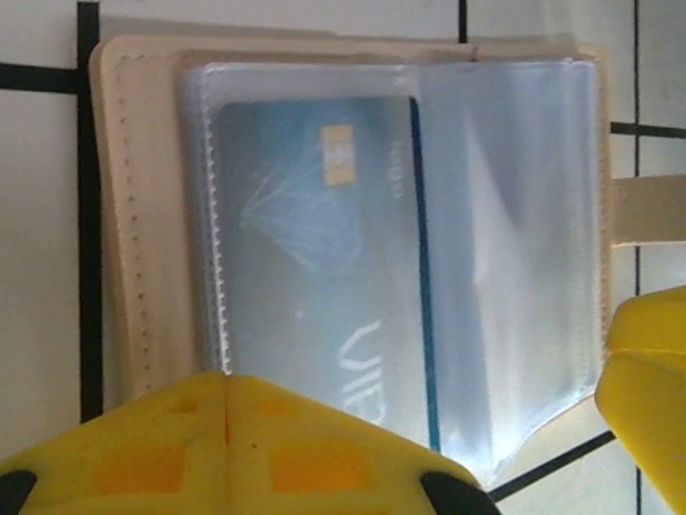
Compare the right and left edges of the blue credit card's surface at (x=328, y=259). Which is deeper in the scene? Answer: Right
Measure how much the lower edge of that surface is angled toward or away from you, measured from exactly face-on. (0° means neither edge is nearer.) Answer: Away by 7 degrees
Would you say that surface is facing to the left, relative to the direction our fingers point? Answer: No
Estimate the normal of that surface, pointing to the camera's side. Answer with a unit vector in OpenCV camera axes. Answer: x=0.73, y=0.08, z=-0.68
